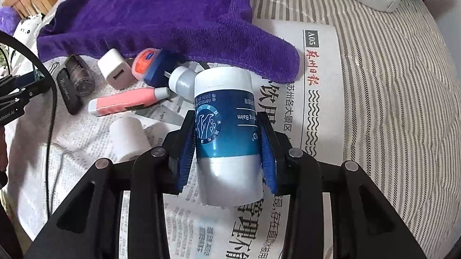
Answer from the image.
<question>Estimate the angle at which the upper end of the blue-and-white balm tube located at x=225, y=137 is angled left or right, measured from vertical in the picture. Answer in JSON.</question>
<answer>{"direction": "left", "degrees": 5}</answer>
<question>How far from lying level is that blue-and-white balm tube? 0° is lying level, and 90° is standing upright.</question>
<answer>8 degrees</answer>
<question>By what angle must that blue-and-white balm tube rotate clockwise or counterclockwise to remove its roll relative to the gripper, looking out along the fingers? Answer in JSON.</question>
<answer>{"turn": "clockwise", "degrees": 7}</answer>
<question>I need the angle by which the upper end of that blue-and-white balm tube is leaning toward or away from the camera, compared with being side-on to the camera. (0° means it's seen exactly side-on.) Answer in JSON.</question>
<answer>{"direction": "away", "degrees": 6}</answer>
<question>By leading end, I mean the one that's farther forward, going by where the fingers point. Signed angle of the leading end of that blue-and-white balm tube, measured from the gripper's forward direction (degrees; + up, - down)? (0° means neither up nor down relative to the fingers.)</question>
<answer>49</answer>
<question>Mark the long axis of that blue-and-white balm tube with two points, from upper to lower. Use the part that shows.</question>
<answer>x=220, y=66 and x=232, y=206</answer>
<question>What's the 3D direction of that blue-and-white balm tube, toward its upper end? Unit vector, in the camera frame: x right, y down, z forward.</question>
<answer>[-0.09, -0.99, 0.13]</answer>
